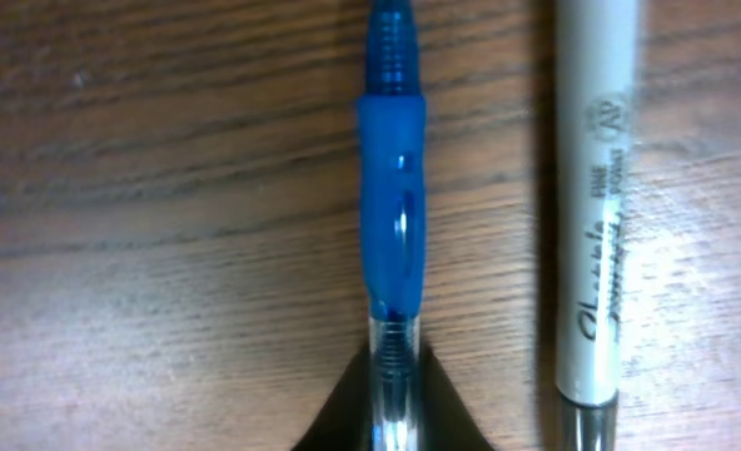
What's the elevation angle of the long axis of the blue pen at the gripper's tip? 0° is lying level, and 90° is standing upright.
6°.

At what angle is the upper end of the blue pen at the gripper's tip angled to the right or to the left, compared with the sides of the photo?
0°.

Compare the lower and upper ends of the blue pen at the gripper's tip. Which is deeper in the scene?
The lower end.

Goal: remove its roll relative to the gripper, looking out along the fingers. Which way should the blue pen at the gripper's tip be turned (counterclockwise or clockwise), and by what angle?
0°.

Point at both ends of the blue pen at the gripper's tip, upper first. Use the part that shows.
393,0 and 394,450

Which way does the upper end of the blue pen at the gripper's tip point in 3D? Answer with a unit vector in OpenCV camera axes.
(-0.02, -0.96, -0.29)

